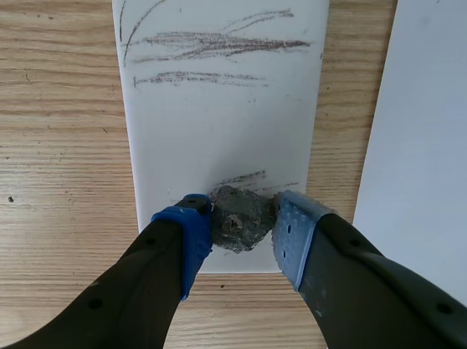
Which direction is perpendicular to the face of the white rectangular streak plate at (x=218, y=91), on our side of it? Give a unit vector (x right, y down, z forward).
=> x=0.06, y=0.37, z=-0.93
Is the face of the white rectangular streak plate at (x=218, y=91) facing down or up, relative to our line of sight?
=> down
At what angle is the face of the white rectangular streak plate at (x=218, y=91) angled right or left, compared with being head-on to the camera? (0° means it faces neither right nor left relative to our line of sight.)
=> right by 1 degree
